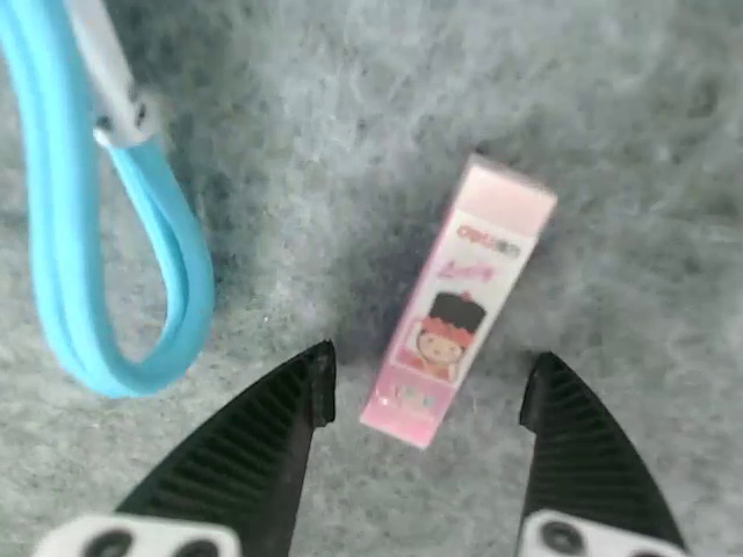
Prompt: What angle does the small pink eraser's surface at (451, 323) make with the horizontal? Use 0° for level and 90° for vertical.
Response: 4 degrees

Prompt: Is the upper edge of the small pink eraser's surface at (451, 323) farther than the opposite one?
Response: no

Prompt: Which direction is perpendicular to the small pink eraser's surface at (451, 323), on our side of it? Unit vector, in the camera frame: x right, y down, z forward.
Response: x=-0.11, y=0.38, z=-0.92

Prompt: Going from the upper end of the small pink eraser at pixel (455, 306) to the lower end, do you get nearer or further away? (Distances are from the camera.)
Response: further away

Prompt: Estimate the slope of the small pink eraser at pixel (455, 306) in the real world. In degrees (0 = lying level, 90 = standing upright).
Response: 2 degrees

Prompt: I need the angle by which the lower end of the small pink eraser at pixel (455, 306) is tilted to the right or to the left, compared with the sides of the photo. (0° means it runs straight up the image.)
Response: 26 degrees left

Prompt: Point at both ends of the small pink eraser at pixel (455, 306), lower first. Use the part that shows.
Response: (390, 437) and (520, 174)

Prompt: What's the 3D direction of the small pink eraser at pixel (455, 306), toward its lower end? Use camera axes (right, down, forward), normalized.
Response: x=-0.35, y=0.85, z=0.39

